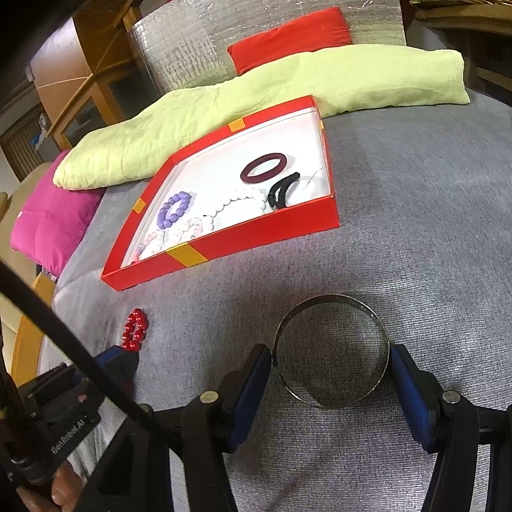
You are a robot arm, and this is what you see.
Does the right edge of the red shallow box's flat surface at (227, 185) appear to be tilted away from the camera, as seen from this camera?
no
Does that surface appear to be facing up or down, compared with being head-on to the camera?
up
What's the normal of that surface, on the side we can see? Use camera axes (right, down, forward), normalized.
[-0.44, -0.59, -0.68]
